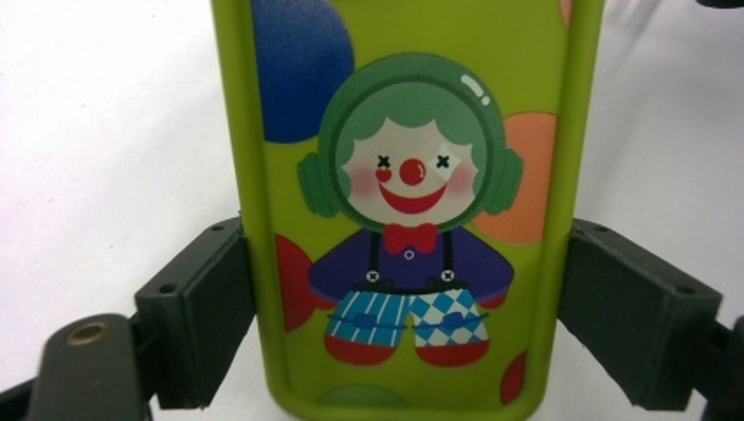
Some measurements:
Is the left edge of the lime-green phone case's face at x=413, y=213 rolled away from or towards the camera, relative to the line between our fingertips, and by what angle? Away from the camera by 1°
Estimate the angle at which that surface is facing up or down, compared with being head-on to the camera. Down by 16°
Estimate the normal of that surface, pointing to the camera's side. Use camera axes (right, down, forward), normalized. (-0.01, 0.27, -0.96)
